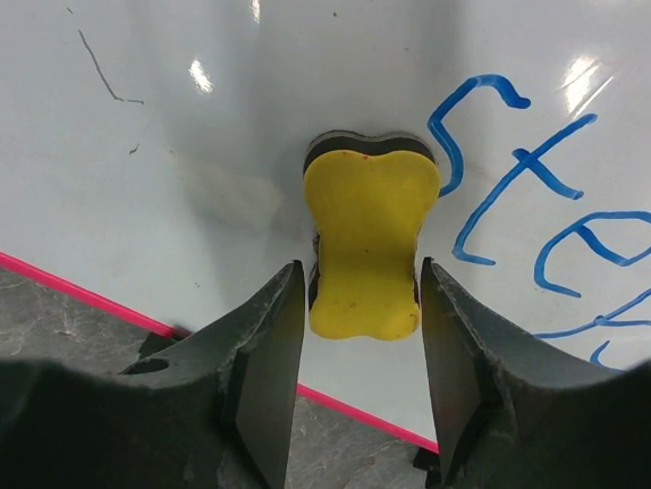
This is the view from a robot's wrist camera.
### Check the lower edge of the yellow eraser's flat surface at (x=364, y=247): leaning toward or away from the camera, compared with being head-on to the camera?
away

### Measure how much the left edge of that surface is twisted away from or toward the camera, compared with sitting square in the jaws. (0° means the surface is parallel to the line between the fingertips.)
0 degrees

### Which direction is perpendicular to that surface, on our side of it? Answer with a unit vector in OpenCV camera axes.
[-0.09, 0.40, -0.91]

